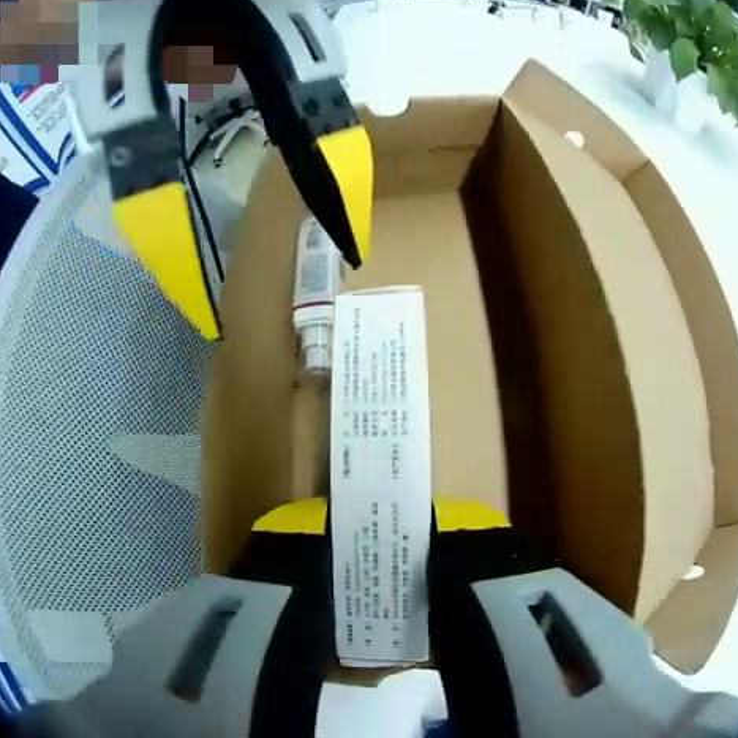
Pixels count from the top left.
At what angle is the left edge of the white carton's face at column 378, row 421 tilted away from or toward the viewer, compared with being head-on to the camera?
Away by 6°

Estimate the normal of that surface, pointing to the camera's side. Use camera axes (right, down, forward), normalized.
(-0.13, -0.29, -0.95)

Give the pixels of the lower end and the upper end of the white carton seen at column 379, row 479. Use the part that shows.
column 378, row 666 and column 379, row 288

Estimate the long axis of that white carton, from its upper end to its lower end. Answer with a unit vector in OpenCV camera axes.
(-0.01, 0.95, -0.32)

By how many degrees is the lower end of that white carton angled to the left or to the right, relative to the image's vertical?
0°

